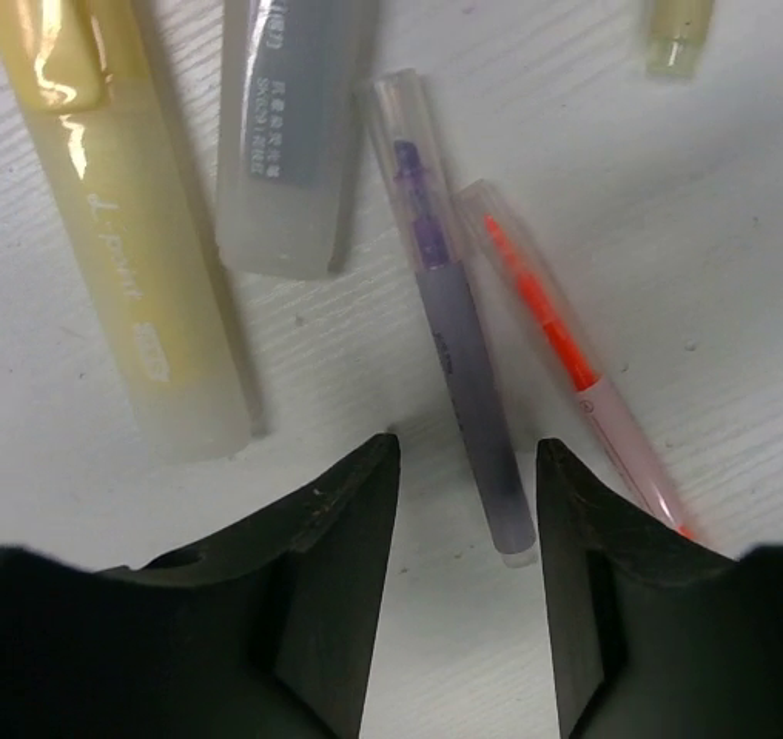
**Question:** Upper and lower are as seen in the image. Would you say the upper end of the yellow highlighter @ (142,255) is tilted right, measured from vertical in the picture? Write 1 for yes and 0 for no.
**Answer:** 0

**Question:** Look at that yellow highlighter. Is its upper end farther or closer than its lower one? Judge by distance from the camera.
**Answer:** Closer

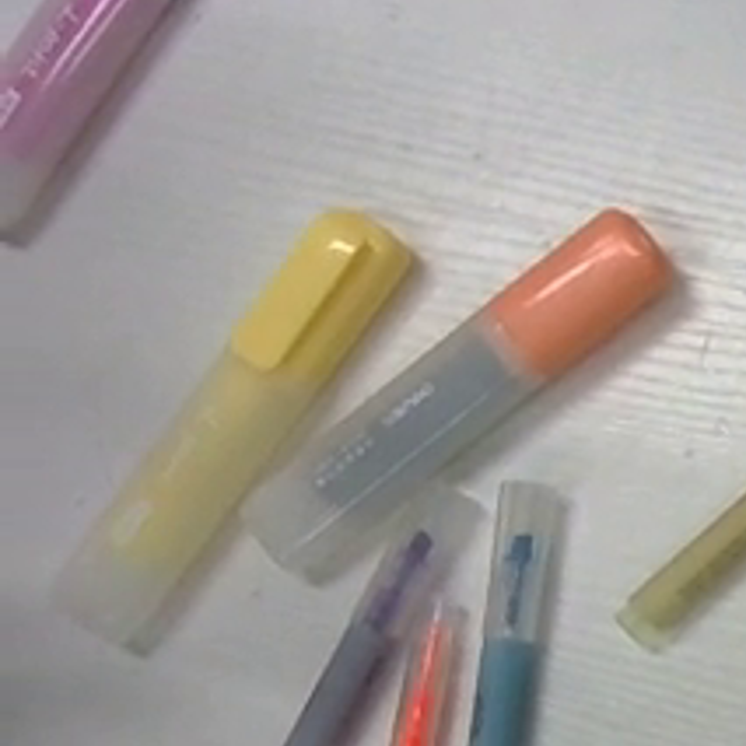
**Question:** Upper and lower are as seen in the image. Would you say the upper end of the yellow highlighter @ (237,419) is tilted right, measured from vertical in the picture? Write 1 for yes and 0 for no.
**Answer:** 1

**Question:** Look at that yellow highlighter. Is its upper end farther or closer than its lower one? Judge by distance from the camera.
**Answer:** Closer

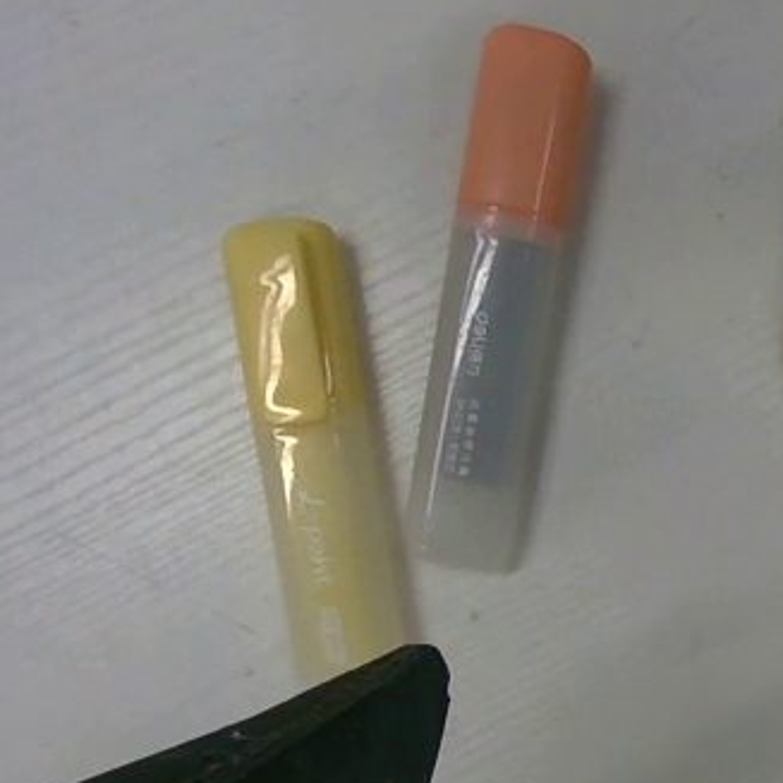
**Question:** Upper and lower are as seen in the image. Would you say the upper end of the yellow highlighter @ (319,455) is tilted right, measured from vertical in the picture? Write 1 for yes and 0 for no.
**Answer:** 0

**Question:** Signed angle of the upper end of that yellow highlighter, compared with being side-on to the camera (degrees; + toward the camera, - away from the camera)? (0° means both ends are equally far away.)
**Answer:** -2

